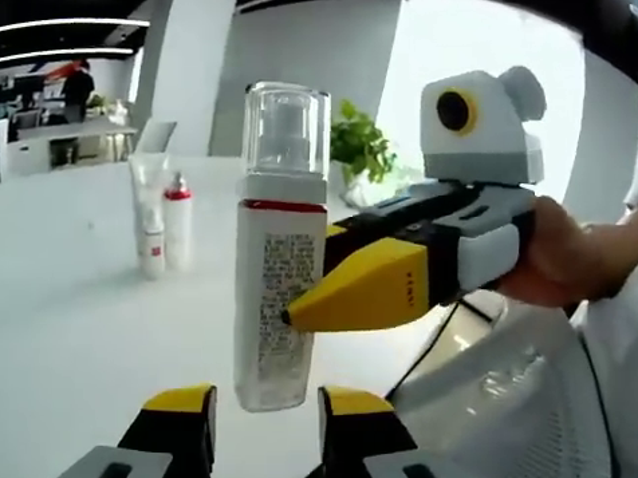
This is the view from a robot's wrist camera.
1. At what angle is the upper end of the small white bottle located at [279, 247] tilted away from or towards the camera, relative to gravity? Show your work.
Ends: upper [291, 83]; lower [265, 412]
Axis, lower to upper (right, down, forward): (0.10, -0.99, -0.09)
Up: (0.26, -0.89, -0.38)
Result: away by 19 degrees
